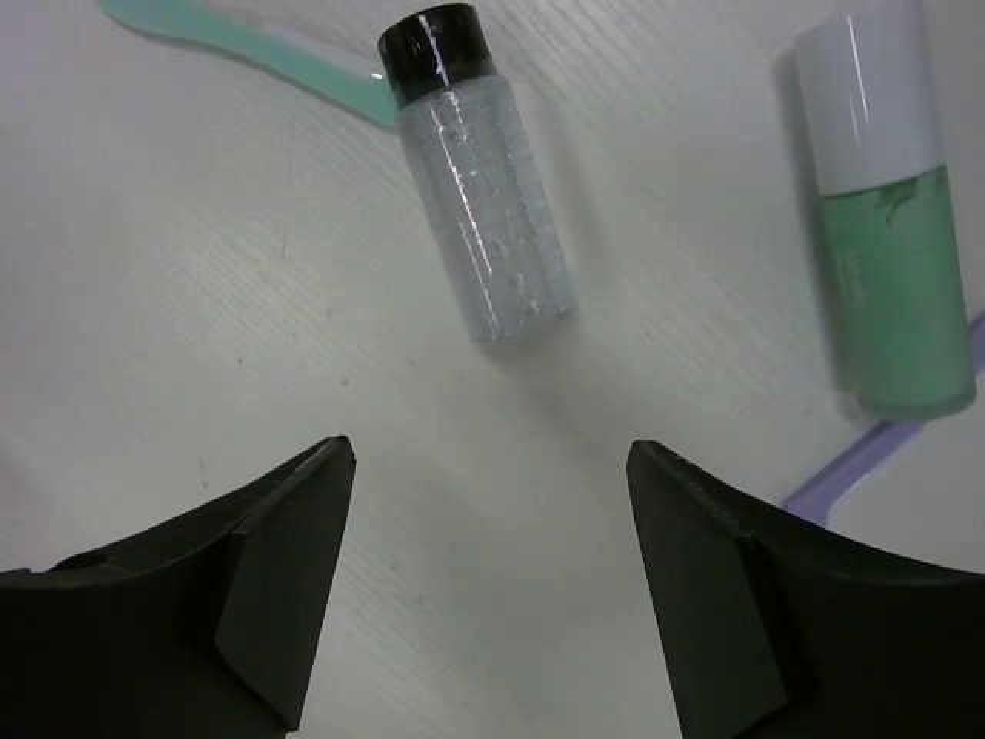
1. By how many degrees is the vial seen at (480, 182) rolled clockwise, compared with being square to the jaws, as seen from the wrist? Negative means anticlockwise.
-18
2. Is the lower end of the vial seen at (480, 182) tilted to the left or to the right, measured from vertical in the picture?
right
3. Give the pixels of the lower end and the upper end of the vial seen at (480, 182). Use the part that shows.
(526, 333) and (428, 9)
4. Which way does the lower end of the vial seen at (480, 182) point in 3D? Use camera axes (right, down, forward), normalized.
x=0.29, y=0.89, z=0.35
